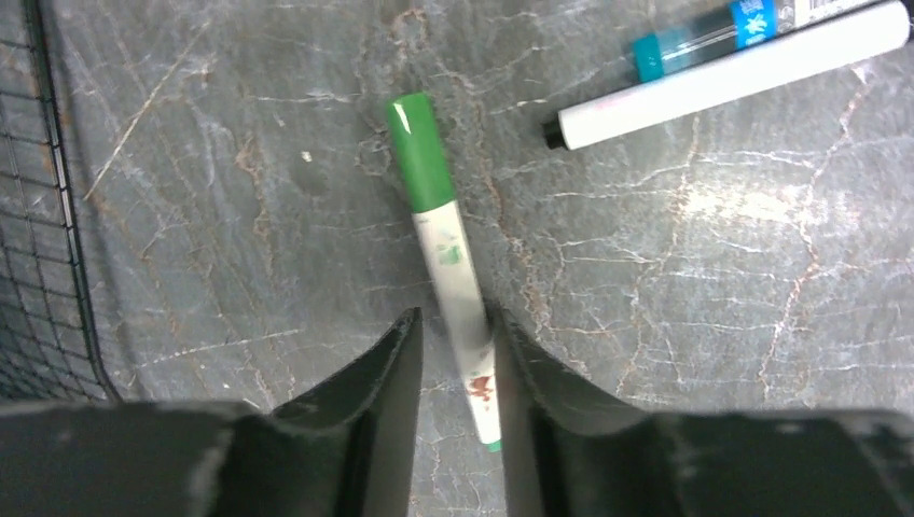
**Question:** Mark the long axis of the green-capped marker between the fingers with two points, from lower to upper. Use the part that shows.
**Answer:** (497, 450) and (405, 95)

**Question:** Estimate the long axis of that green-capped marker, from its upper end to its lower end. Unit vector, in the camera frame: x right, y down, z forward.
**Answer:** x=0.22, y=0.87, z=0.44

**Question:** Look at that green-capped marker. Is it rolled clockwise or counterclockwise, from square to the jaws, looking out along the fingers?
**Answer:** counterclockwise

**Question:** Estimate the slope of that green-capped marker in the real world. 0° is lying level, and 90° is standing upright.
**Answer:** 3°

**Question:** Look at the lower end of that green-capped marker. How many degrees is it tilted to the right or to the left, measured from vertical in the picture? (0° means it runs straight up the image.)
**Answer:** to the right by 15°

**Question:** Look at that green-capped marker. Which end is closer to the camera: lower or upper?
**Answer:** the upper end

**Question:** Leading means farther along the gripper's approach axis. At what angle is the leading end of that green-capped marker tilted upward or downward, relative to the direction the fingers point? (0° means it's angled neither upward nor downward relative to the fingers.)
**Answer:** upward by 67°

